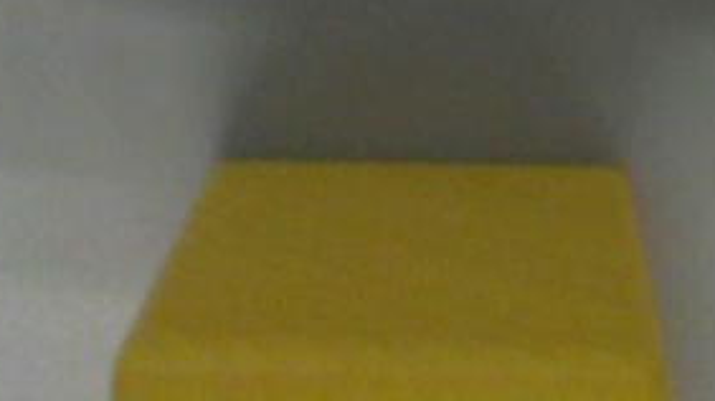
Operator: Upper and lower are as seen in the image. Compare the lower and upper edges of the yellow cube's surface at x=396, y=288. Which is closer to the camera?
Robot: The lower edge
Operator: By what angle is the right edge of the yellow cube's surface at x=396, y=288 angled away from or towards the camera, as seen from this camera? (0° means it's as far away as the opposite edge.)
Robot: Away from the camera by 3 degrees
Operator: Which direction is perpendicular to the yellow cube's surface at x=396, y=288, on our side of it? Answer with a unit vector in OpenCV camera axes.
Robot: [0.01, -0.93, -0.36]
